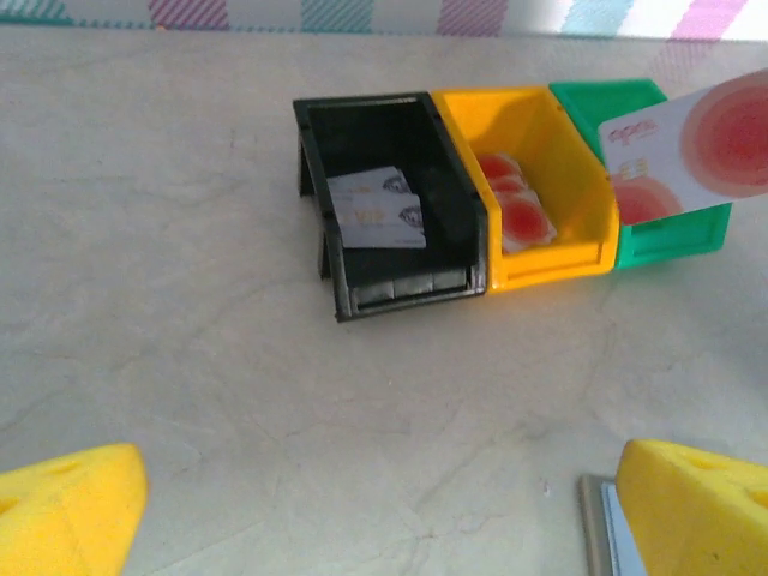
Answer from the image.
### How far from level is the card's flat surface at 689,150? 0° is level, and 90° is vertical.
58 deg

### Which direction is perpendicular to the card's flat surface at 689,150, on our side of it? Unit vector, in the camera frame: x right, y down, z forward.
x=-0.63, y=0.06, z=-0.78

